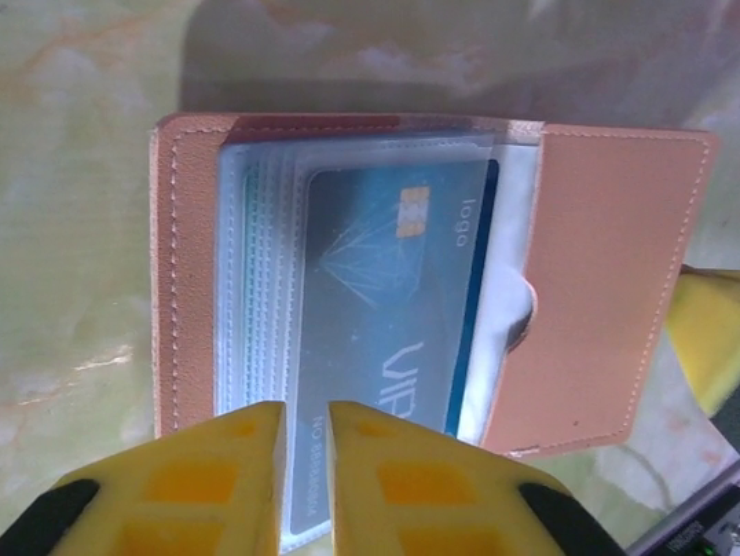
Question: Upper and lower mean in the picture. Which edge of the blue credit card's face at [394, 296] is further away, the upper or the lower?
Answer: lower

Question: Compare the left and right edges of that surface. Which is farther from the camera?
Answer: right

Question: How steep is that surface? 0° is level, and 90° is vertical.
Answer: 4 deg

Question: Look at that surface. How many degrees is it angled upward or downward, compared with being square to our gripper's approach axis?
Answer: up by 12 deg

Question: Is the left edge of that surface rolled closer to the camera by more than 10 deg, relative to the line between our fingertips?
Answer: yes

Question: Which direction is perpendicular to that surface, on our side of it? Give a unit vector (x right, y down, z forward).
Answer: (0.58, 0.33, -0.74)

